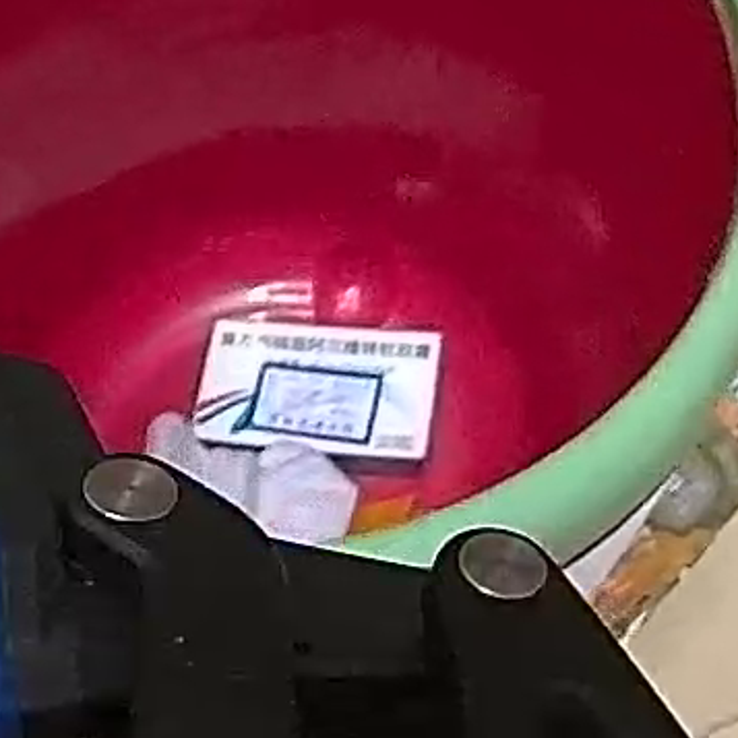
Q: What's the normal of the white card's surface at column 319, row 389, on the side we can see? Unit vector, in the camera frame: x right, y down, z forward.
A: [0.03, -0.40, -0.92]
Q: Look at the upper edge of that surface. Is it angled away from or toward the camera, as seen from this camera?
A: away from the camera
